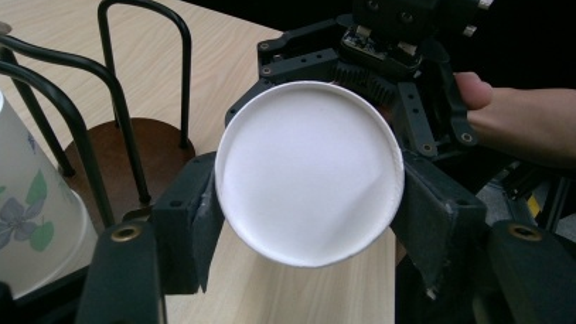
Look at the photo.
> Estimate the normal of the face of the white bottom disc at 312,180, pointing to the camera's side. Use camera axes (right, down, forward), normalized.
(-0.02, -0.07, -1.00)
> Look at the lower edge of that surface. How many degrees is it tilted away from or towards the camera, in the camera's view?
towards by 1 degree
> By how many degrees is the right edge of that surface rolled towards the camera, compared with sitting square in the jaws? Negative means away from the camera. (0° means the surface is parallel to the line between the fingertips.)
3
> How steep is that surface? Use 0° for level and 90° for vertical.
42 degrees
